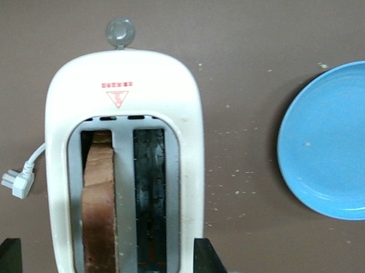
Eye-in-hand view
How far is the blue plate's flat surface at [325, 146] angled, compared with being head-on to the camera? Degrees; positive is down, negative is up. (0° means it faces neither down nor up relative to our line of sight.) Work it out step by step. Normal (right, down, forward): (0.17, 0.16, -0.97)
Result: 13
